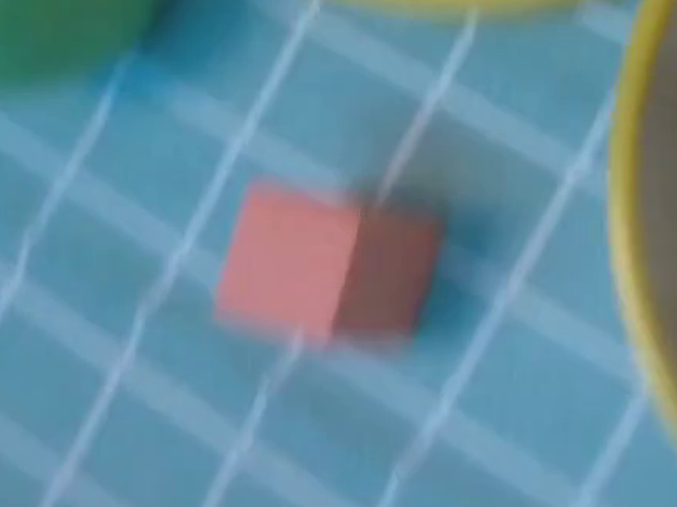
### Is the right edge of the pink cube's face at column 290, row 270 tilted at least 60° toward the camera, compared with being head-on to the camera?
nope

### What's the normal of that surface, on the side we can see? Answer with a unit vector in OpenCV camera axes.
x=-0.67, y=-0.07, z=-0.74

